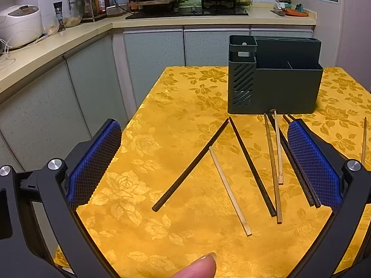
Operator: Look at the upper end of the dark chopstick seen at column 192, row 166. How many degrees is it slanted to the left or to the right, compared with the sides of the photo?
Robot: 40 degrees right
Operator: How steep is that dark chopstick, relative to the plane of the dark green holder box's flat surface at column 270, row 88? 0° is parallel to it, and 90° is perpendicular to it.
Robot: 69 degrees
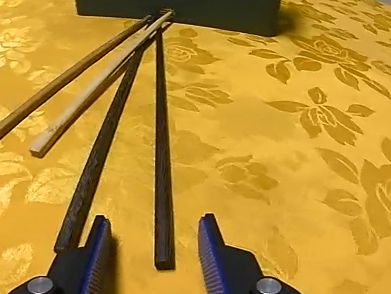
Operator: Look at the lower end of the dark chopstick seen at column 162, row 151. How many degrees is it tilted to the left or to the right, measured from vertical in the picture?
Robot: 2 degrees right
